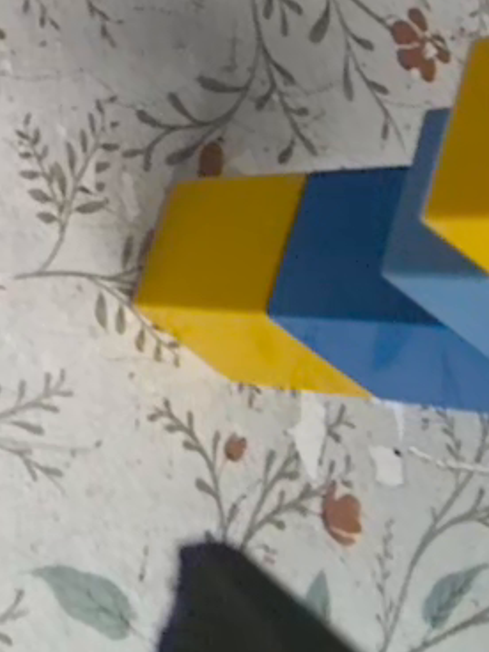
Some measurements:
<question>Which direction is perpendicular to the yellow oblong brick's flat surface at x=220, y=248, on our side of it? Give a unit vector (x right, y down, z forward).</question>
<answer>x=-0.61, y=-0.39, z=-0.69</answer>
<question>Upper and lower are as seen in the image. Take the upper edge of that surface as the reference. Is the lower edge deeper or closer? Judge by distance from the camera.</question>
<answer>Closer</answer>
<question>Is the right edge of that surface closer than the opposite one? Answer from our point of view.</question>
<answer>Yes</answer>
